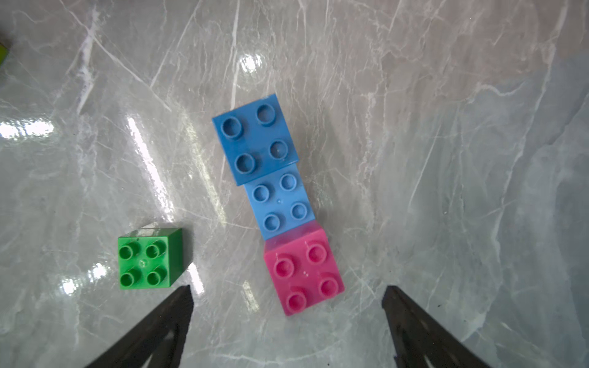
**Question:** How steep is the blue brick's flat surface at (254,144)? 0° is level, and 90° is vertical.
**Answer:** 3°.

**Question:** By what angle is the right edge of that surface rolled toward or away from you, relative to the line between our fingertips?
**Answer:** Away by 6°.

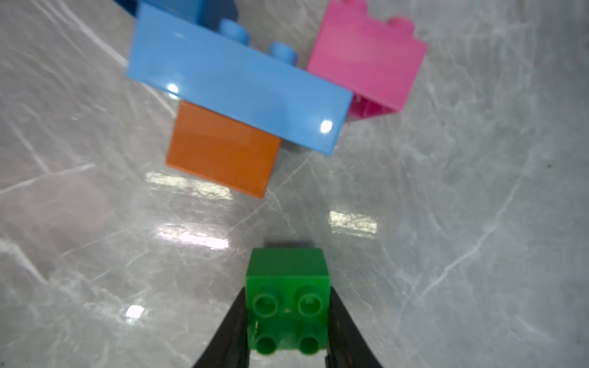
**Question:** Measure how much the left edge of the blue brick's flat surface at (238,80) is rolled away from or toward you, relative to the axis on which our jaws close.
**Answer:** Toward by 3°.

